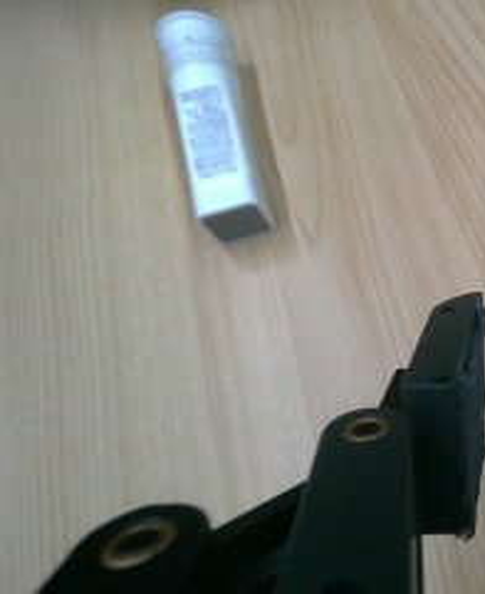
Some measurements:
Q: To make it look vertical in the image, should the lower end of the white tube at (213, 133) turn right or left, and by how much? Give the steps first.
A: Ends: lower (236, 240); upper (186, 11)
Result: Turn it 12° left.
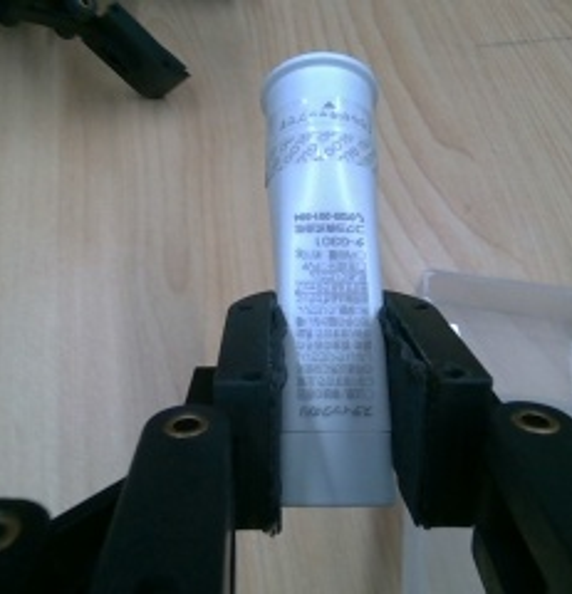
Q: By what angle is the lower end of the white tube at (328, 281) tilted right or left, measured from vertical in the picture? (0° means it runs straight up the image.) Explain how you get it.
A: Ends: lower (342, 506); upper (313, 53)
Result: 4° right.
